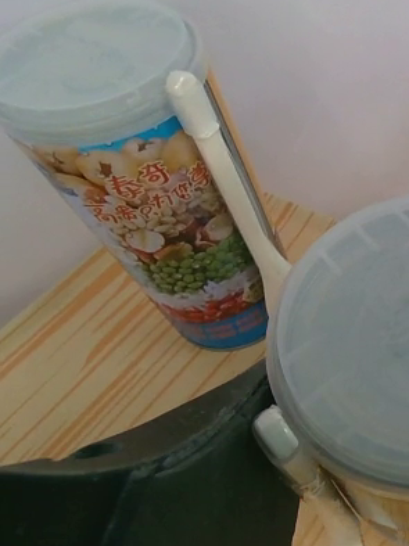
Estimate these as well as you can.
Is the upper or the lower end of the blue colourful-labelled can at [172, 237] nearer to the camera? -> Upper.
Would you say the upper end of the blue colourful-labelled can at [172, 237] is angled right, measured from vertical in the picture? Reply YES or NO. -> NO
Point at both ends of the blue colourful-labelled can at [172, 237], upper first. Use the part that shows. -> [86, 110] and [246, 347]
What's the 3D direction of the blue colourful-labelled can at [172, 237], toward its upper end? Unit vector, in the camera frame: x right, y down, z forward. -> [-0.35, -0.58, -0.74]
